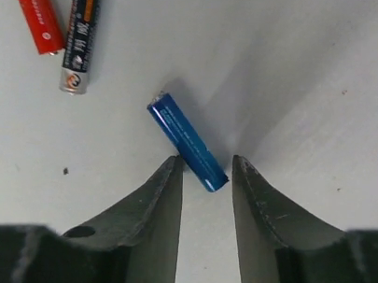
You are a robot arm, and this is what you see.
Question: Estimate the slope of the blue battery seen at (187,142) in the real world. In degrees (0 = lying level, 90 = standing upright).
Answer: 2°.

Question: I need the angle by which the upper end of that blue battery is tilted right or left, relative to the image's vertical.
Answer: 35° left.

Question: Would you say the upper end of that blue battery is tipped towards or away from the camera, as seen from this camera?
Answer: Towards.

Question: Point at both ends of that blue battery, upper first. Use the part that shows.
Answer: (155,96) and (219,188)

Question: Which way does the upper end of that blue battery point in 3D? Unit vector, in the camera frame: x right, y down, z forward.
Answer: x=-0.55, y=-0.79, z=-0.26

